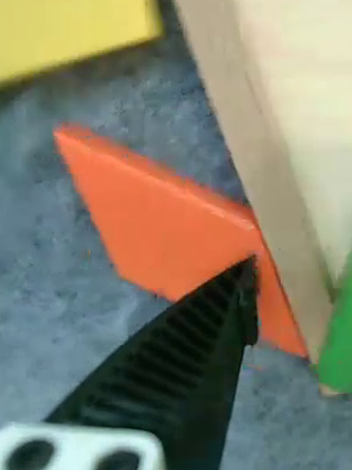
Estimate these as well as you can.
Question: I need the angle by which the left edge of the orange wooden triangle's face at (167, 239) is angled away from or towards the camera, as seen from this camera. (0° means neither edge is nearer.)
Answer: 15° away

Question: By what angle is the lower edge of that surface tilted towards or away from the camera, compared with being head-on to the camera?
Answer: 21° away

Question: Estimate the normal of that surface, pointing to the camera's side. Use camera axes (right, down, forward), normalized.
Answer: x=-0.24, y=0.34, z=-0.91

